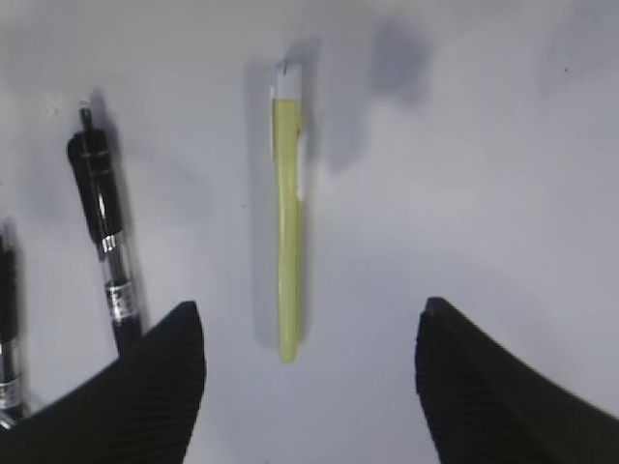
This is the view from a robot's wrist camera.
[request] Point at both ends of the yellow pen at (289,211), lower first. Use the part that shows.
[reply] (290,362) and (287,61)
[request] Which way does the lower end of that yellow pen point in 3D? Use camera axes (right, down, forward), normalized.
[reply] [-0.01, 0.92, 0.40]
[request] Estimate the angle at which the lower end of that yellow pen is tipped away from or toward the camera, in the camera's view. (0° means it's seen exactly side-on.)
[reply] 23 deg away from the camera
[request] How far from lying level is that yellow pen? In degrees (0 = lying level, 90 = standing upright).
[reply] 1 deg
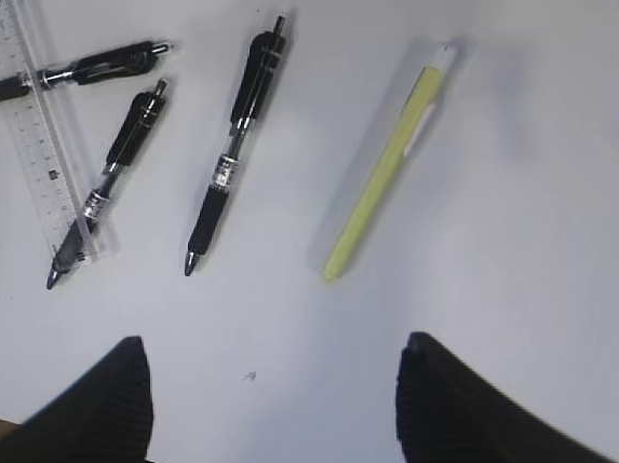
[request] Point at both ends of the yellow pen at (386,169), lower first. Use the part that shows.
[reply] (328,280) and (450,46)
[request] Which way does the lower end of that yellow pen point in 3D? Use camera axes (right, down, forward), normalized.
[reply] [-0.42, 0.87, 0.26]
